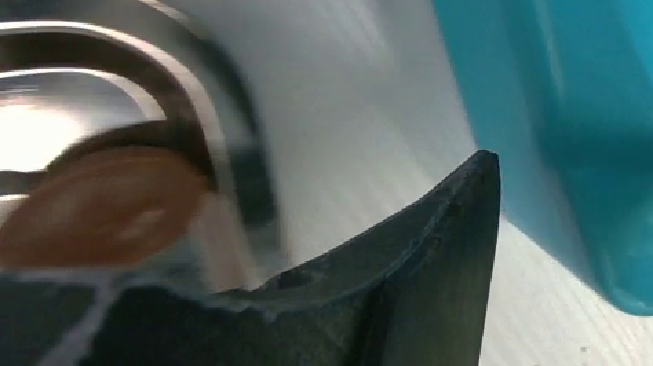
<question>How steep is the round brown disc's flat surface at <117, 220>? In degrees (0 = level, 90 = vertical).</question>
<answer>10 deg</answer>
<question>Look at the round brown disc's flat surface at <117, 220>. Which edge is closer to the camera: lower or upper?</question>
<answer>the upper edge</answer>
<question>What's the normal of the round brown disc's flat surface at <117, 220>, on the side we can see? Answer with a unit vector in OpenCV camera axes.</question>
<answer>(0.16, 0.46, -0.87)</answer>
